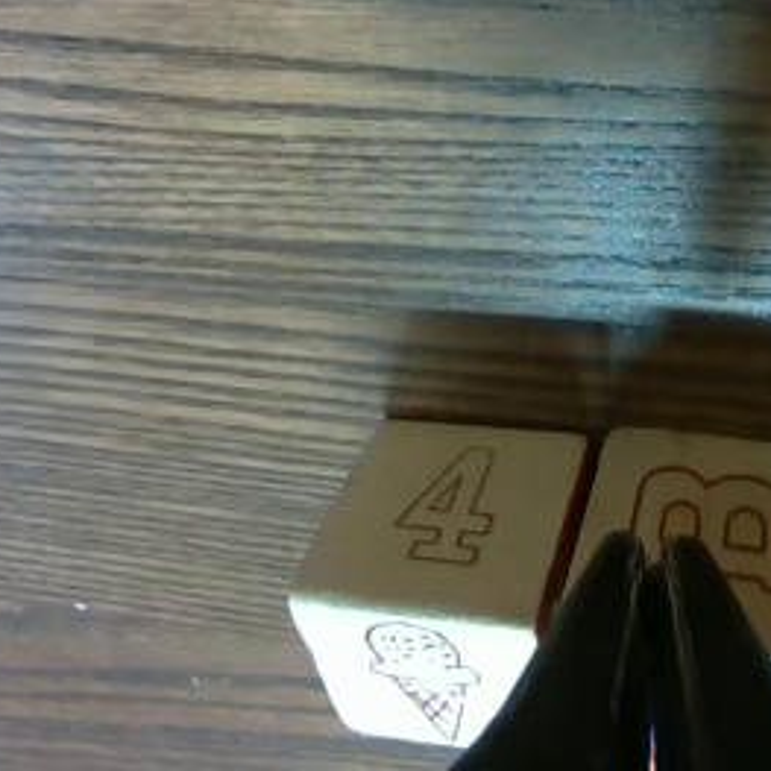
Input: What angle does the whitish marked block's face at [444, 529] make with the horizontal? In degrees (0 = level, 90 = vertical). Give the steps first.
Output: Normal (right, down, forward): (-0.22, -0.74, -0.63)
Up: (-0.37, 0.67, -0.65)
Result: 90°
